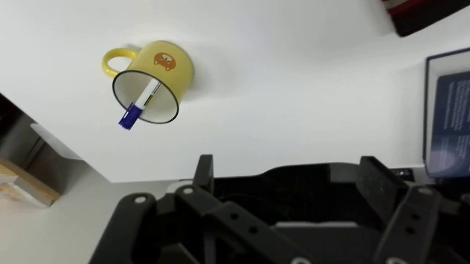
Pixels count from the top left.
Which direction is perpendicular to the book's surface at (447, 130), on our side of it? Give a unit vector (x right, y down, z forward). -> x=-0.35, y=0.67, z=-0.65
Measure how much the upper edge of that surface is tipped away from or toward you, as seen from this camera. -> Toward by 42°
